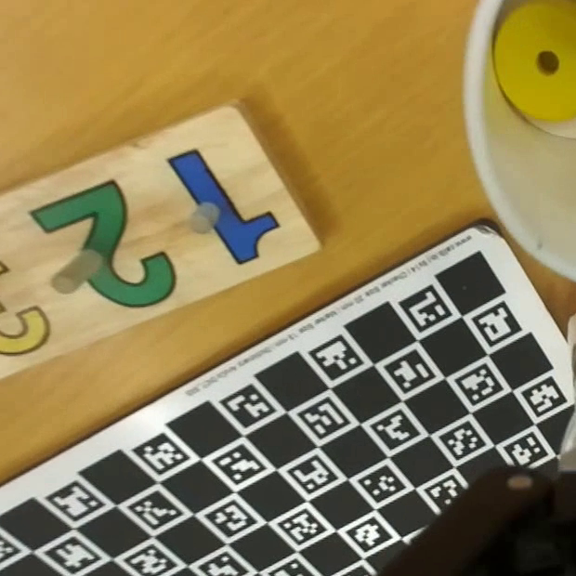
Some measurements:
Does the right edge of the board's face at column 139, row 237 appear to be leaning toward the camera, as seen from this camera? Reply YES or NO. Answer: YES
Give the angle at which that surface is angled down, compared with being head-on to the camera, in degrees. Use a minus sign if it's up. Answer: 22
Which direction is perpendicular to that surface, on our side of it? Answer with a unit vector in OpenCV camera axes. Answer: (-0.15, 0.42, -0.90)
